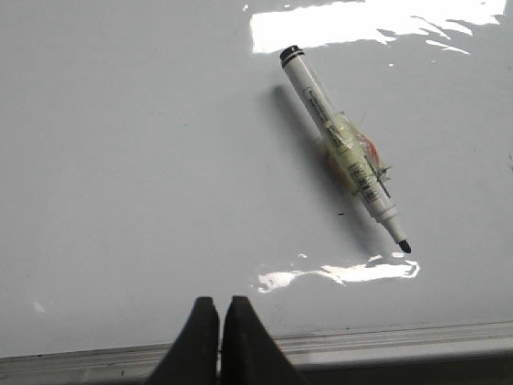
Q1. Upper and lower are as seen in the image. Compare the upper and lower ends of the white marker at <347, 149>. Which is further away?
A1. Upper

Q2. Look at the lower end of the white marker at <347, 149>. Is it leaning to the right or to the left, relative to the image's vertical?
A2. Right

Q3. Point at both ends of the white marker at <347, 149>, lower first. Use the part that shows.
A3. <411, 251> and <286, 49>

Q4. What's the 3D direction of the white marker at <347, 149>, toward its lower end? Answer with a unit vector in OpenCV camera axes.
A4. x=0.49, y=0.86, z=-0.15

